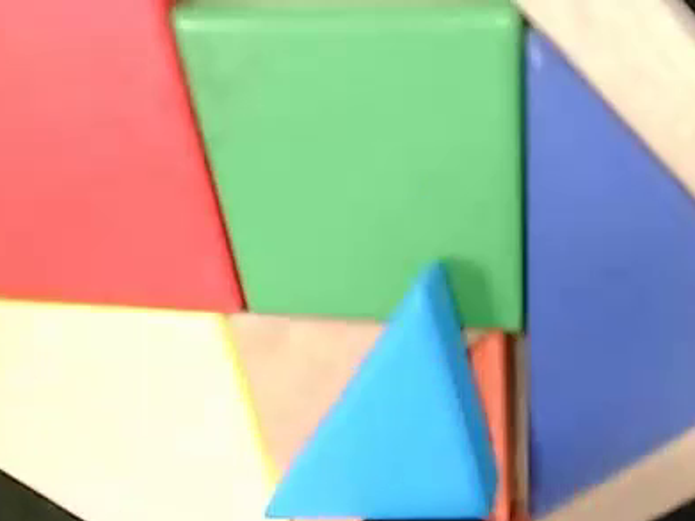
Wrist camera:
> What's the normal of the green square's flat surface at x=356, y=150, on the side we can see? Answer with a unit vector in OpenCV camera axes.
x=-0.30, y=0.46, z=-0.83
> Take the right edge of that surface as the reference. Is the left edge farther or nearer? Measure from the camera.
farther
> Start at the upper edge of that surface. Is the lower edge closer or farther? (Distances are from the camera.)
farther
